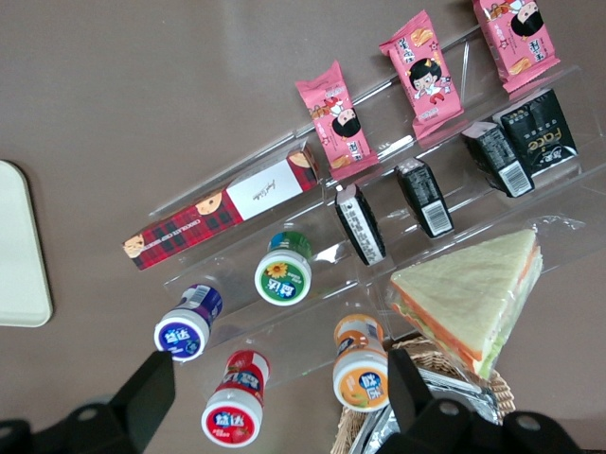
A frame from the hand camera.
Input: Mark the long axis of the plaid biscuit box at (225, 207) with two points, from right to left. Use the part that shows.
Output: (314, 160) and (129, 259)
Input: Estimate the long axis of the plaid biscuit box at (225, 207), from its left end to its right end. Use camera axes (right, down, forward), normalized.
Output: [0.88, -0.43, -0.20]
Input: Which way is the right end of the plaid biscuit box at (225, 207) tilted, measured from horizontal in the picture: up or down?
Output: Up
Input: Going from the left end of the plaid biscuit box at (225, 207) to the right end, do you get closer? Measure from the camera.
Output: Yep
